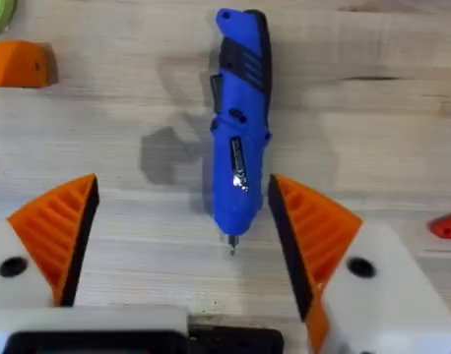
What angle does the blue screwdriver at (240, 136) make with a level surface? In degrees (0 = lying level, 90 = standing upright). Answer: 3 deg
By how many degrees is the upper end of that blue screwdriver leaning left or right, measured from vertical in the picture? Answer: 4 deg right
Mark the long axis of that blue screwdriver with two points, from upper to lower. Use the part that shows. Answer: (248, 9) and (232, 254)
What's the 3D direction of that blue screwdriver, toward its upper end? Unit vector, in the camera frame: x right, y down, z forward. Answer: [0.06, -0.98, -0.19]
